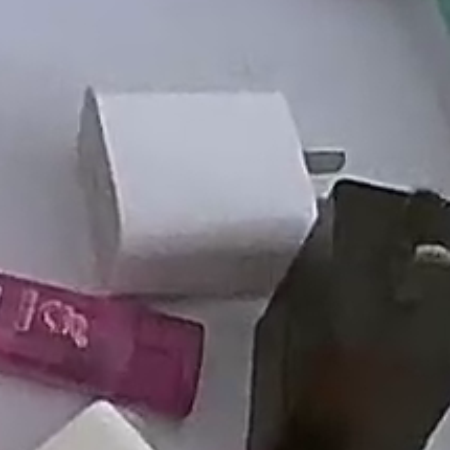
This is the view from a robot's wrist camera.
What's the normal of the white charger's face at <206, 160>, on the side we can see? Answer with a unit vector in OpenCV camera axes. x=0.23, y=-0.57, z=-0.79
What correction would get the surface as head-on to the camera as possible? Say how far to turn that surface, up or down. turn it down by 39 degrees
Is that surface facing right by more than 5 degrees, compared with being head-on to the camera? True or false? true
